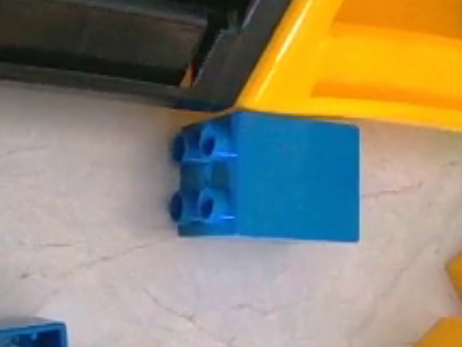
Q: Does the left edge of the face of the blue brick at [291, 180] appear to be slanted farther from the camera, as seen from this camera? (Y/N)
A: N
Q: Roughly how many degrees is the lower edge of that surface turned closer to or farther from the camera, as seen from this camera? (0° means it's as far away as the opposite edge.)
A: 5 degrees closer to the camera.
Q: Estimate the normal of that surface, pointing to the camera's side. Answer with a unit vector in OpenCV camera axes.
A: [0.50, -0.08, -0.86]
